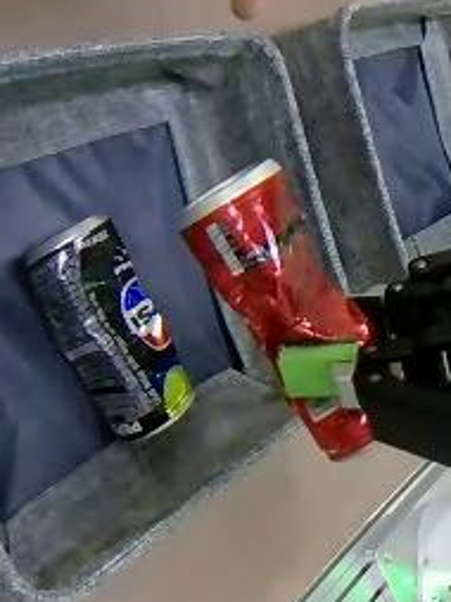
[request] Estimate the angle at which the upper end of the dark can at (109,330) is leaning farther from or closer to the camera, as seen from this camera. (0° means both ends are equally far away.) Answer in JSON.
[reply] {"direction": "closer", "degrees": 10}
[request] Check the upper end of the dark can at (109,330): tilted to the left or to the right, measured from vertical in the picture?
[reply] Left
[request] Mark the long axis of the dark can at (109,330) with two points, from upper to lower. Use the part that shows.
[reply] (61,228) and (163,430)
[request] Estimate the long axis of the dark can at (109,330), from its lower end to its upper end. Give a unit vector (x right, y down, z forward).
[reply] x=-0.45, y=-0.87, z=-0.21
